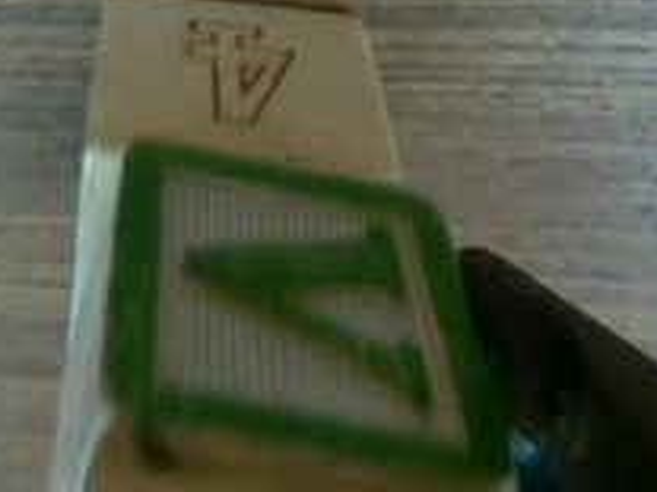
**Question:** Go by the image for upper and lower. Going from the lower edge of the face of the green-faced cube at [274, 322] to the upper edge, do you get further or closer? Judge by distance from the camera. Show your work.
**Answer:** Normal (right, down, forward): [0.21, -0.68, -0.70]
Result: further

